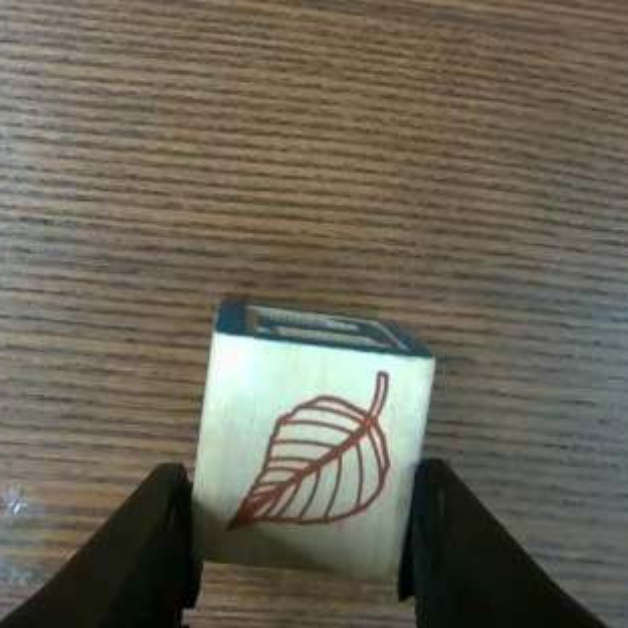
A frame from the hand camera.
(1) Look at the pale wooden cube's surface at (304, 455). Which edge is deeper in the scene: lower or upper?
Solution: The lower edge.
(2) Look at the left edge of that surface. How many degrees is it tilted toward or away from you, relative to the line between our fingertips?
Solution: Toward me by 1 degree.
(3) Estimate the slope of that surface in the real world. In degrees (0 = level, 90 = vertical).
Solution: 6 degrees.
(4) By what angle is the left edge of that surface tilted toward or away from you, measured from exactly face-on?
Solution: Toward me by 1 degree.
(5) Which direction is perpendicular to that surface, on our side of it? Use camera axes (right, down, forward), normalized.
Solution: x=0.04, y=0.08, z=-1.00
